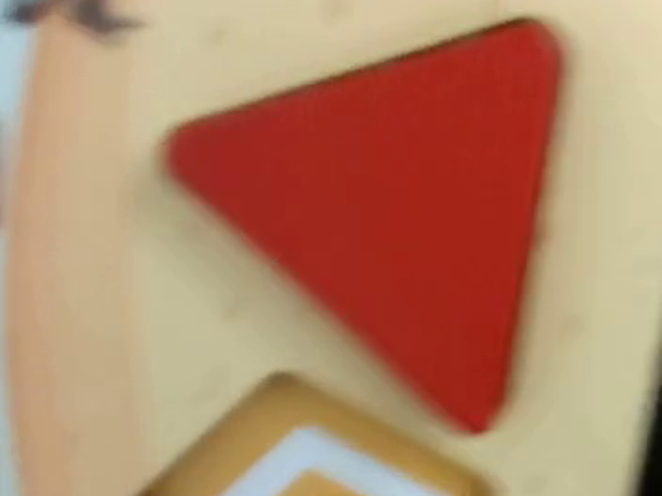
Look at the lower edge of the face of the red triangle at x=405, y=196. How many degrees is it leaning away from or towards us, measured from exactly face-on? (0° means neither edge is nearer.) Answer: away from us by 3 deg
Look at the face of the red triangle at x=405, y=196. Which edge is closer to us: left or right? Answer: the right edge
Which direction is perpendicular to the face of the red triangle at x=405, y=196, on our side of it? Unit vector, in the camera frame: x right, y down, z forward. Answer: x=-0.23, y=0.10, z=-0.97
